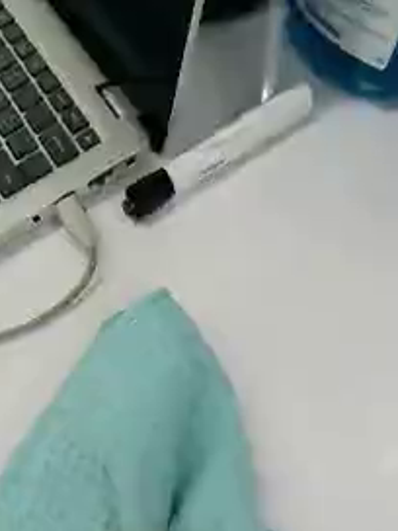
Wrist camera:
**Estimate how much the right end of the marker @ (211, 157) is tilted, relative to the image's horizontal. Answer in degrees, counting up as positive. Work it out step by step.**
Ends: right (311, 98); left (123, 209)
Result: 31

